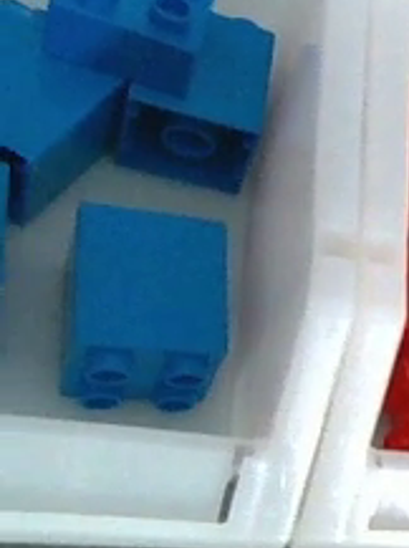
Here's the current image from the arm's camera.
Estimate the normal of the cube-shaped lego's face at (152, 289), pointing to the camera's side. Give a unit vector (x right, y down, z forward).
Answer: [0.17, -0.47, -0.86]
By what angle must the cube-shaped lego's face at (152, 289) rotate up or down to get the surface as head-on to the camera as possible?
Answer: Turn it down by 28°.
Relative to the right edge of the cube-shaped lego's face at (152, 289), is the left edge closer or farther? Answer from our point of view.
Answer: Closer.
